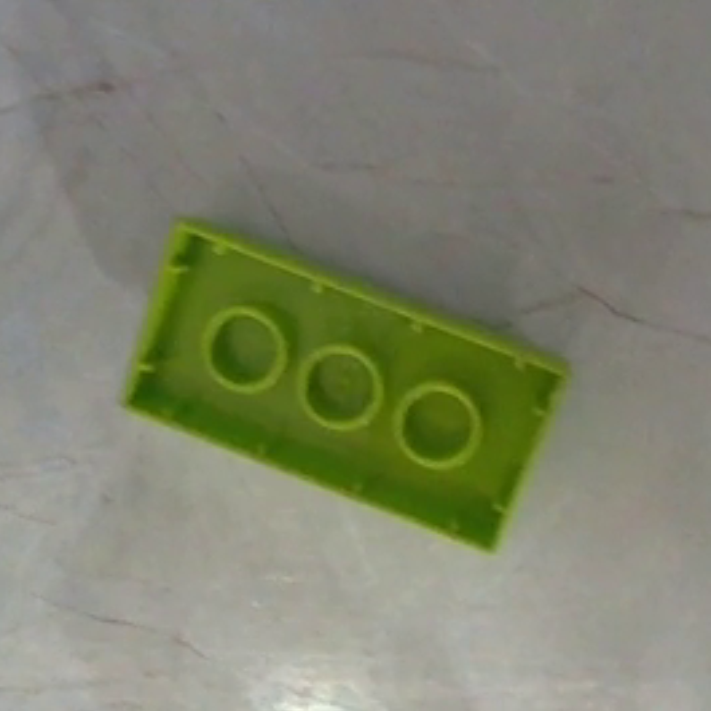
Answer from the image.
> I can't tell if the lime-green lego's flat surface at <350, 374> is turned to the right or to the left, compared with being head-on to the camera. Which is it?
left
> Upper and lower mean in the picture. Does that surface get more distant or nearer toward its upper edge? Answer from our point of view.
nearer
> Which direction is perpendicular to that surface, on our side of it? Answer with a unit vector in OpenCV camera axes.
(-0.21, 0.16, -0.97)
